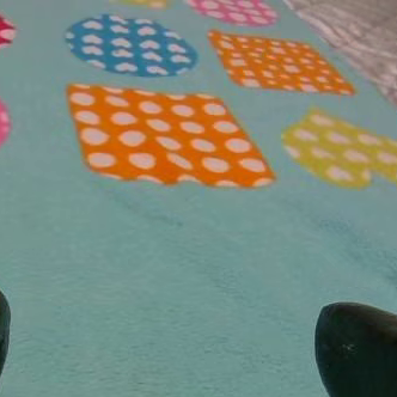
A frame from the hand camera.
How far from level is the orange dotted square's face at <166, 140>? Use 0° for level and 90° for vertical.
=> 0 deg
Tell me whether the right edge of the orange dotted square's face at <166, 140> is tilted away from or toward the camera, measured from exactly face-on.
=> Away from the camera
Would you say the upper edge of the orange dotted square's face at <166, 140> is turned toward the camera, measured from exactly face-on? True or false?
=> False
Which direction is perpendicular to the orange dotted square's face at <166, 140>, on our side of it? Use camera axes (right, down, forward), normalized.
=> (0.25, -0.80, -0.54)
